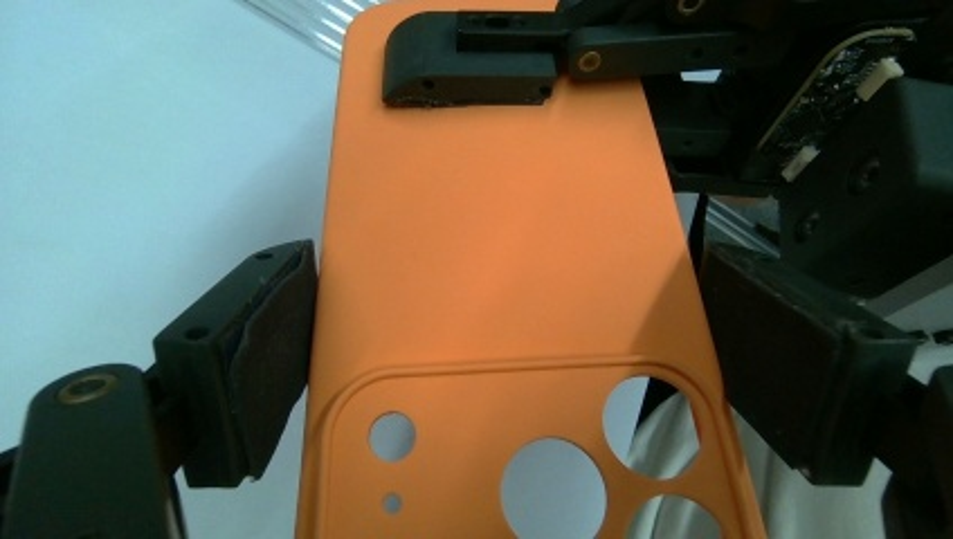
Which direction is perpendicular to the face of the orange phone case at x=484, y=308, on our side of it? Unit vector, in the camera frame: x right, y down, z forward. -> (-0.03, -0.39, -0.92)
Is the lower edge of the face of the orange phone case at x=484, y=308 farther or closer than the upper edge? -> closer
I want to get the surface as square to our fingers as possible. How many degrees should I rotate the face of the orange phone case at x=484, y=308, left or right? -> turn it right by 2 degrees
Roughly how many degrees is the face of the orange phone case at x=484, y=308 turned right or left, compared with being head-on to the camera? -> left by 1 degree
